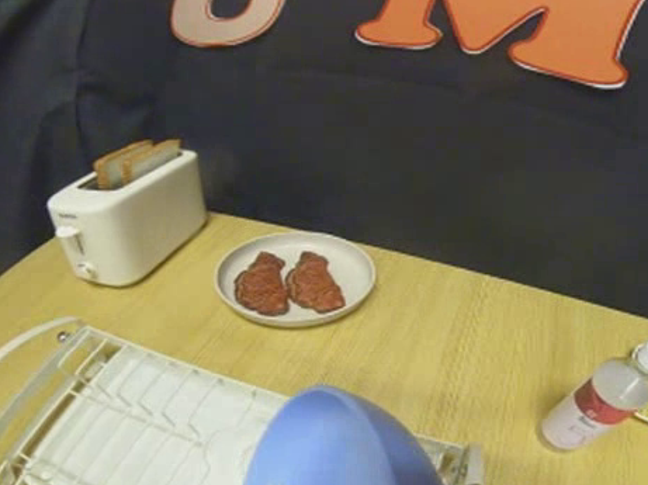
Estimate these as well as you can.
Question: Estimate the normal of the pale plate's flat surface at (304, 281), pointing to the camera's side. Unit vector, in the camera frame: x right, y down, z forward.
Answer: (0.01, -0.75, -0.66)

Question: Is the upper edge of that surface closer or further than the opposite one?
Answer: further

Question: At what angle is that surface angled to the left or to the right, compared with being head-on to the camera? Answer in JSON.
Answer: {"direction": "left", "degrees": 3}

